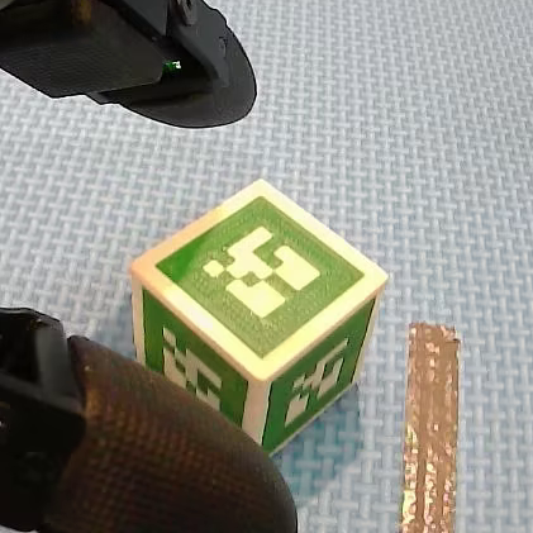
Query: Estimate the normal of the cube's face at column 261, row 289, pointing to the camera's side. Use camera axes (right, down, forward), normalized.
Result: [0.07, -0.65, -0.75]
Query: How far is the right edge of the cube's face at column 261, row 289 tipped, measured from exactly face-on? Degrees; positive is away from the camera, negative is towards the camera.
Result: 5
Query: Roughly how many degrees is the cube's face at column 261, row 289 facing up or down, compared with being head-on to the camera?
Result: Up by 39 deg.
